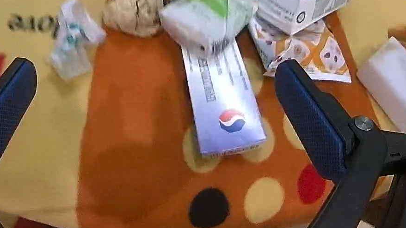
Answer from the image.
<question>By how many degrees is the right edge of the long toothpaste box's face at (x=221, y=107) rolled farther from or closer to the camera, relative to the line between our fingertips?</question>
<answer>Closer by 7 degrees</answer>
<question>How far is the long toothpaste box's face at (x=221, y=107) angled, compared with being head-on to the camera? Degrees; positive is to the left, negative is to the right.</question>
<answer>-5</answer>
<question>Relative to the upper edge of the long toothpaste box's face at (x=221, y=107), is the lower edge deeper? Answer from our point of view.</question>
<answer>No</answer>
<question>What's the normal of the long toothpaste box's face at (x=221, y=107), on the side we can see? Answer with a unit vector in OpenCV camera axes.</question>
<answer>[0.03, -0.36, -0.93]</answer>
